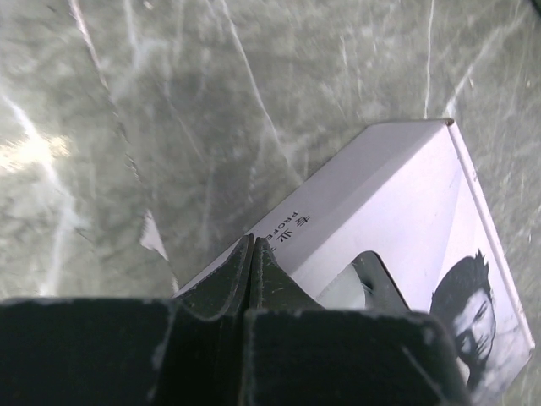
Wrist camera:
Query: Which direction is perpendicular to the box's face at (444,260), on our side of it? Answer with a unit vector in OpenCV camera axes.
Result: [0.43, 0.14, -0.89]
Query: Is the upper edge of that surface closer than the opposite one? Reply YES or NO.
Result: YES
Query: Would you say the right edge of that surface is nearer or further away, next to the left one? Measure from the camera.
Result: further away
